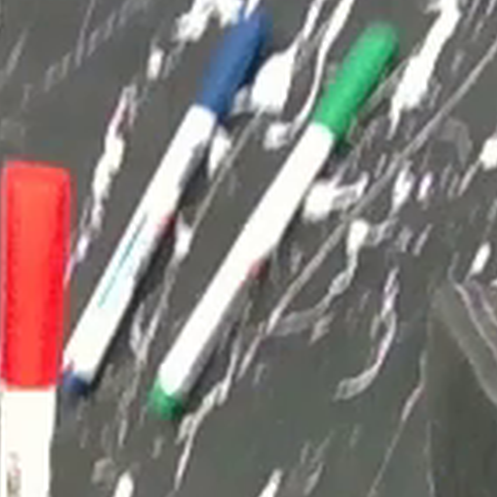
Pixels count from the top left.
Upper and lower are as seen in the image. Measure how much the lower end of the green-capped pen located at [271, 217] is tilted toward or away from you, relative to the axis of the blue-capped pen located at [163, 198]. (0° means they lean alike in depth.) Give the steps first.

Ends: lower [151, 408]; upper [389, 28]
Axis, upper to lower (right, down, forward): [-0.52, 0.83, -0.21]
Other ends: lower [64, 389]; upper [261, 10]
Other axis, upper to lower: [-0.42, 0.86, -0.27]
Result: Away from me by 3 degrees.

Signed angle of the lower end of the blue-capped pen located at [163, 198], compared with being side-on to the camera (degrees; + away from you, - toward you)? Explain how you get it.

Ends: lower [64, 389]; upper [261, 10]
Axis, upper to lower (right, down, forward): [-0.42, 0.86, -0.27]
Result: -16

